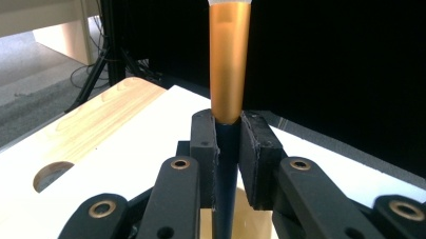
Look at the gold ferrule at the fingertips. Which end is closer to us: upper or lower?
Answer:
upper
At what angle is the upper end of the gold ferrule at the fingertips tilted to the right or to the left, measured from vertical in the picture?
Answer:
right by 3°
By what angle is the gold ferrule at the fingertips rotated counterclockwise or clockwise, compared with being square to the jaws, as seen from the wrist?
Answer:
0°
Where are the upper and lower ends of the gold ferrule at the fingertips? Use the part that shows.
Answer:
(231, 2) and (225, 123)
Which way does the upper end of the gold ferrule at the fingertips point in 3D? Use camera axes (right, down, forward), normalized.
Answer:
[0.02, -0.91, -0.42]
